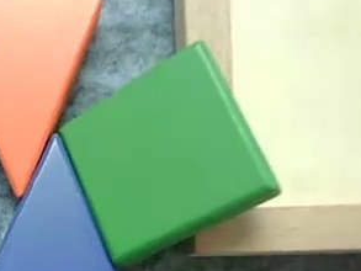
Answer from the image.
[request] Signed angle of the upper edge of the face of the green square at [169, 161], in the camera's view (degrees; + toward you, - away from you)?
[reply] -13
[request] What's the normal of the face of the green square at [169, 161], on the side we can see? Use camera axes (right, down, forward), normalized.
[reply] x=-0.15, y=-0.26, z=-0.95
